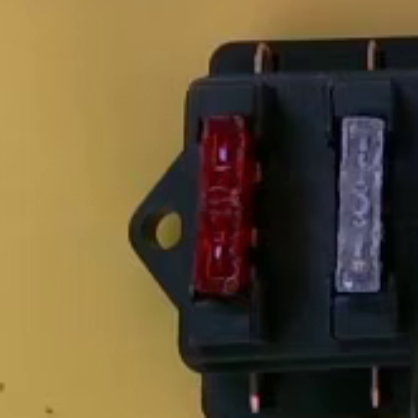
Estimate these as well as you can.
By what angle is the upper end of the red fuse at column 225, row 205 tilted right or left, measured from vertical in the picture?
3° right.
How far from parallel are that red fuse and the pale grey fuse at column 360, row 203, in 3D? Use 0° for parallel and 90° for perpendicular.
3°.
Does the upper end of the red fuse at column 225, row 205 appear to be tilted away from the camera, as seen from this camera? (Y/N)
Y
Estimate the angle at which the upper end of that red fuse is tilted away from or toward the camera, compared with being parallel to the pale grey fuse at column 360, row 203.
2° toward the camera.
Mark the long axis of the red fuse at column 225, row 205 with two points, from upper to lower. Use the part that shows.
column 230, row 116 and column 221, row 296
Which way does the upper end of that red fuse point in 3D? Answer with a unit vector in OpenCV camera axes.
x=0.03, y=-0.98, z=0.17
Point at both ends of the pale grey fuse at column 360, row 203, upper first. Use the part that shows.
column 363, row 117 and column 357, row 290
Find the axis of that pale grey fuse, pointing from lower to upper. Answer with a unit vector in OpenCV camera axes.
x=0.06, y=-0.98, z=0.21
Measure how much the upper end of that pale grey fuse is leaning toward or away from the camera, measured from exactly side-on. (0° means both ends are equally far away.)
13° away from the camera.
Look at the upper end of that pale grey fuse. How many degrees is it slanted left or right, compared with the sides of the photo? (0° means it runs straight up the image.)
2° right.
